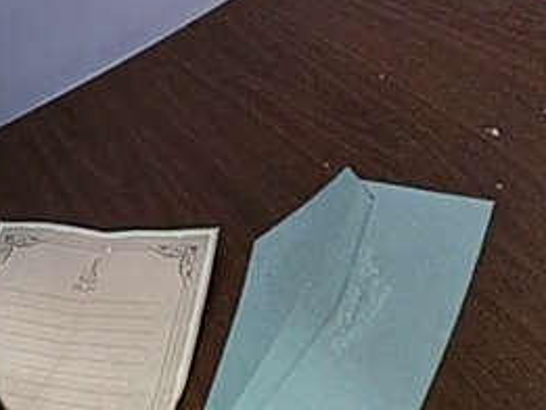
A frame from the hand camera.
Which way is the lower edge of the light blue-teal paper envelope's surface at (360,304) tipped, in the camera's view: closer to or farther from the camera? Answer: closer
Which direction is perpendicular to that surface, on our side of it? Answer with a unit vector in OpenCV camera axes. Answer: [-0.12, -0.66, -0.74]
